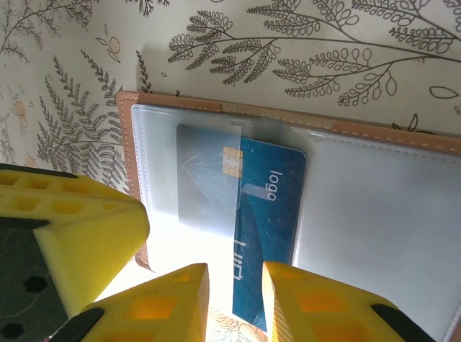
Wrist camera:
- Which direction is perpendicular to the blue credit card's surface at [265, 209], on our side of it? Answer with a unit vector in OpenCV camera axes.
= x=-0.54, y=0.34, z=-0.77
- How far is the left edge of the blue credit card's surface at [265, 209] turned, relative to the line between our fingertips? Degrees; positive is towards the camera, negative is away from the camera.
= -33
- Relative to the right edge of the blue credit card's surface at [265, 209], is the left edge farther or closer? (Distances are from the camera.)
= farther
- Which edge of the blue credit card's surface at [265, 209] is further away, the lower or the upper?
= the lower edge
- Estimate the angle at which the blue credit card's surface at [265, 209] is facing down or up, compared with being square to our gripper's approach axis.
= 3° up
